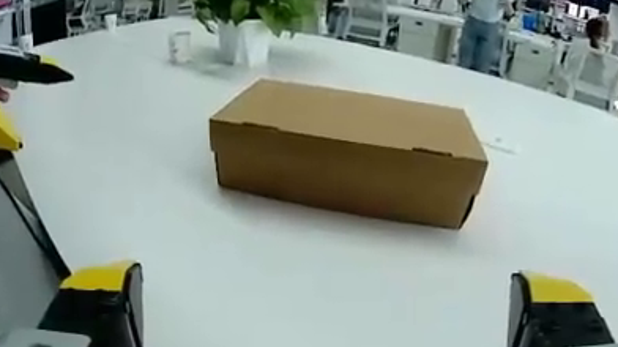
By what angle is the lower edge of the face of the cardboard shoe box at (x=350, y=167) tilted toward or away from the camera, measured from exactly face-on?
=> 31° away
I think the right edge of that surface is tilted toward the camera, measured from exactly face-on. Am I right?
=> yes
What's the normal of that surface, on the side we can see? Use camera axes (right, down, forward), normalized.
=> x=-0.25, y=0.53, z=-0.81
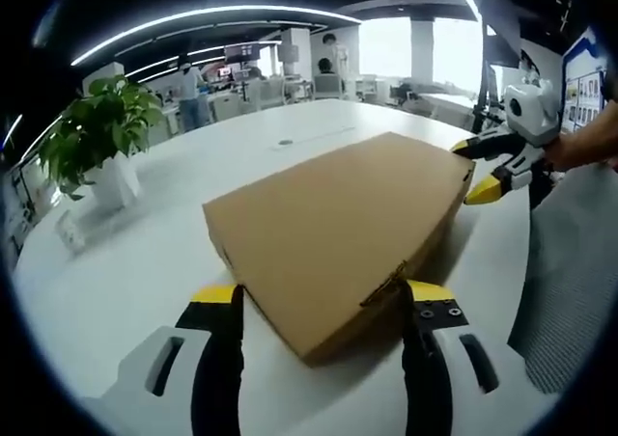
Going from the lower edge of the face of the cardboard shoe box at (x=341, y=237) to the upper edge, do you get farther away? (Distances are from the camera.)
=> yes
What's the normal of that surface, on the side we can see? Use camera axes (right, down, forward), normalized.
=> x=-0.04, y=-0.74, z=-0.67
